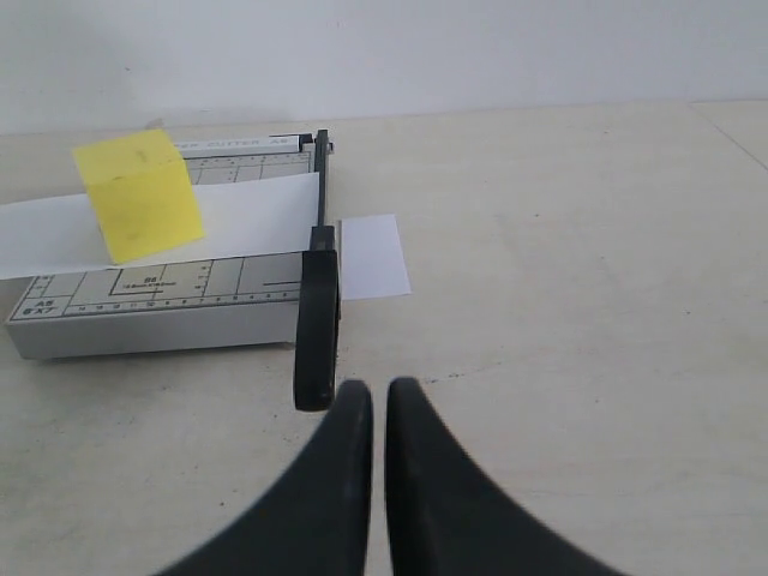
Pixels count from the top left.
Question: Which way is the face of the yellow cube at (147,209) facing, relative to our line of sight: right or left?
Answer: Right

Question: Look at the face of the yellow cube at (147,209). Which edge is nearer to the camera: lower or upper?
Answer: Upper

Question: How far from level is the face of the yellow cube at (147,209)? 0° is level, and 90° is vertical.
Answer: 90 degrees

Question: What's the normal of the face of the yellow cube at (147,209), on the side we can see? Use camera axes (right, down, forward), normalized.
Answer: (0.53, 0.52, -0.67)

